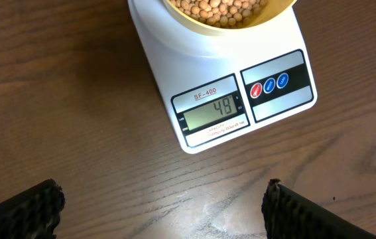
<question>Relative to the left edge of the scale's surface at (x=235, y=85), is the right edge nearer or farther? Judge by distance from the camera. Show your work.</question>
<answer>Normal (right, down, forward): [0.19, 0.12, -0.97]
Result: Farther</answer>
